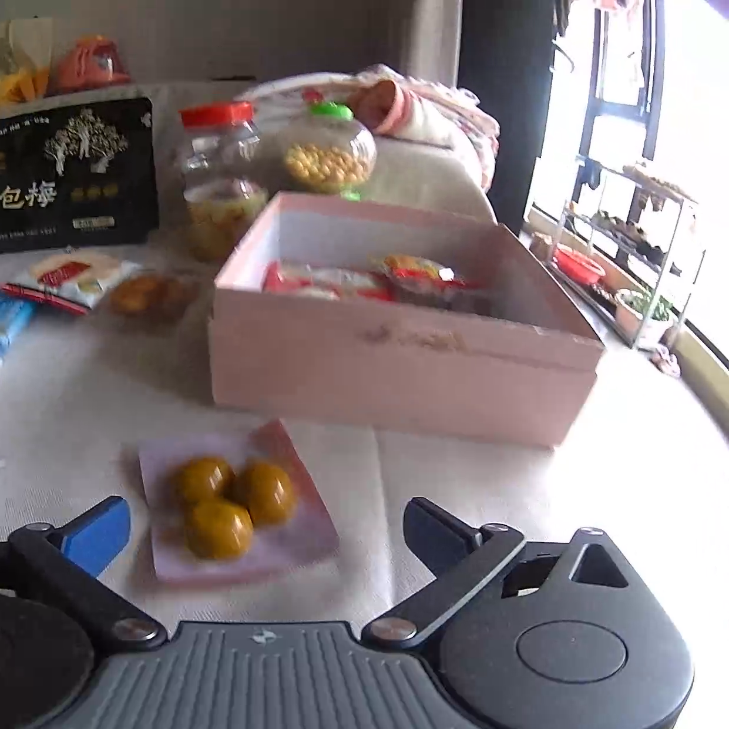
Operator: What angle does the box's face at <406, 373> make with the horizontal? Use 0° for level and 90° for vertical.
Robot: 88 deg
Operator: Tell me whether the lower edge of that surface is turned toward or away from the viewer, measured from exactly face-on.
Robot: Away
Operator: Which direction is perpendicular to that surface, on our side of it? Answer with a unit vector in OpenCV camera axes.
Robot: x=0.00, y=0.54, z=-0.84
